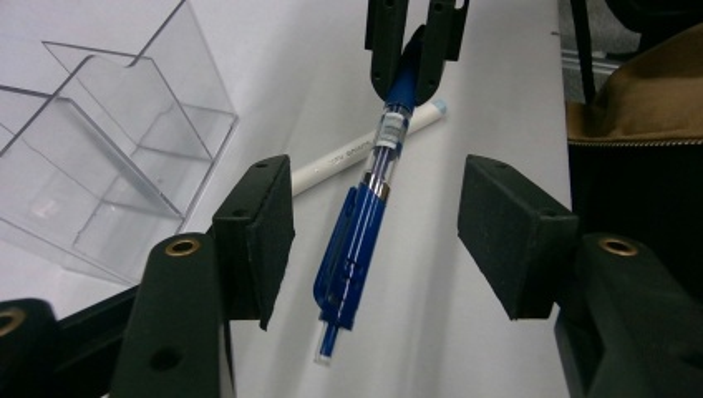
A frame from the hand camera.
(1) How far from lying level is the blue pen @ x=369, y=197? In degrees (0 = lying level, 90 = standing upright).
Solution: 2°
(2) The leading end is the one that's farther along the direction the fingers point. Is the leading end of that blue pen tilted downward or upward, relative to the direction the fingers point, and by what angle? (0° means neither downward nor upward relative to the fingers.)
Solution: 41° upward
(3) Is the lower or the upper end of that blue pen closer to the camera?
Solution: The lower end
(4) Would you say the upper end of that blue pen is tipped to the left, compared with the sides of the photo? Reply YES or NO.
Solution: NO
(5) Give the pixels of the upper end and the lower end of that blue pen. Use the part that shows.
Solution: x=421, y=30 and x=318, y=361
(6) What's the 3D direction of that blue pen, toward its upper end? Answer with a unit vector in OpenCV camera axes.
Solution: x=0.28, y=-0.82, z=0.50
